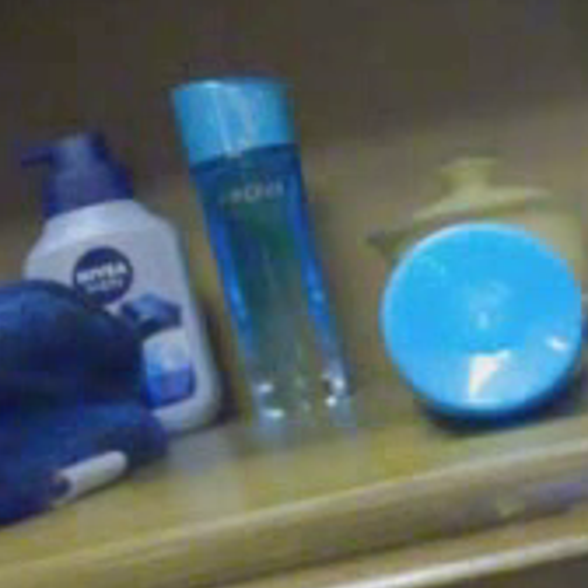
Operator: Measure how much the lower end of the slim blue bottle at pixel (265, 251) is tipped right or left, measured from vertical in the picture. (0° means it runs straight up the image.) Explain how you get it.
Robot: Ends: lower (314, 430); upper (220, 73)
Result: Right by 15°.
